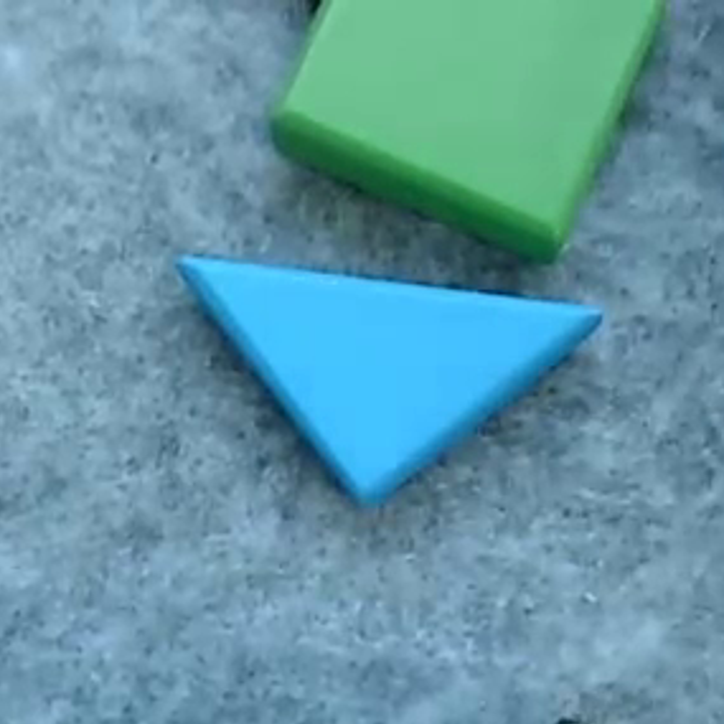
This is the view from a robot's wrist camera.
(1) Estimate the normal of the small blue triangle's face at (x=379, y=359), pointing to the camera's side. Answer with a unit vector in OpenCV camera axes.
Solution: x=-0.01, y=-0.27, z=-0.96
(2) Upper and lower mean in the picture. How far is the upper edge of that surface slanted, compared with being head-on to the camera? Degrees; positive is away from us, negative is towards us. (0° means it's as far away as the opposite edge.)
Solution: 16
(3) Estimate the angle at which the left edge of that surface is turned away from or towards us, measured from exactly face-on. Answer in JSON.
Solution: {"direction": "none", "degrees": 0}
